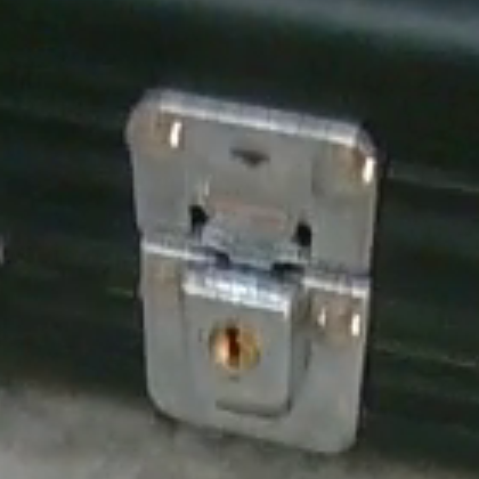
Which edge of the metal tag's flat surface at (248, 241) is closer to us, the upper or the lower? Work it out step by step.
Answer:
Normal (right, down, forward): (-0.29, 0.47, -0.83)
Result: Upper.
